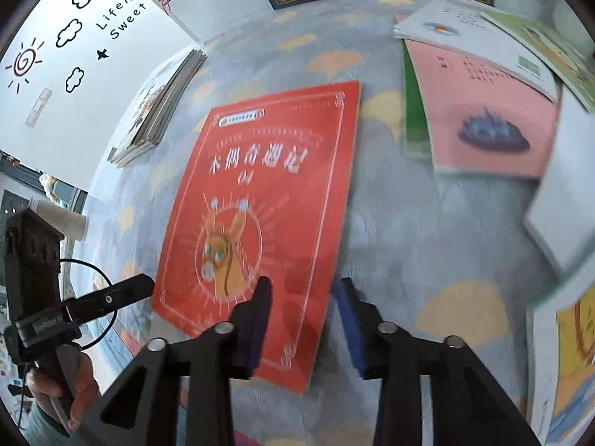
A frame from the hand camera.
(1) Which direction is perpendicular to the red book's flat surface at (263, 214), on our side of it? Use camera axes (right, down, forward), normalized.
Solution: [-0.42, -0.27, -0.87]
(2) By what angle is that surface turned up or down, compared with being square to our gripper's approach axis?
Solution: Up by 32 deg.
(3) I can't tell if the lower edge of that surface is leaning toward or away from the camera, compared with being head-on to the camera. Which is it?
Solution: Toward the camera.
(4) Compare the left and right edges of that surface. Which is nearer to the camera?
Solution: The right edge.
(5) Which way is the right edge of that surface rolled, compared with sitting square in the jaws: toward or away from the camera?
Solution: Toward the camera.
